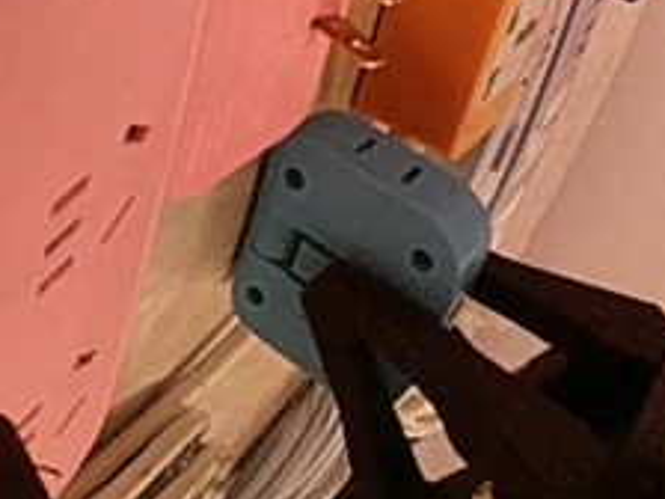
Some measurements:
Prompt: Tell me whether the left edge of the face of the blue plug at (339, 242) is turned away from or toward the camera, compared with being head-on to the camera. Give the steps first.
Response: Normal (right, down, forward): x=-0.55, y=0.45, z=-0.70
Result: away from the camera

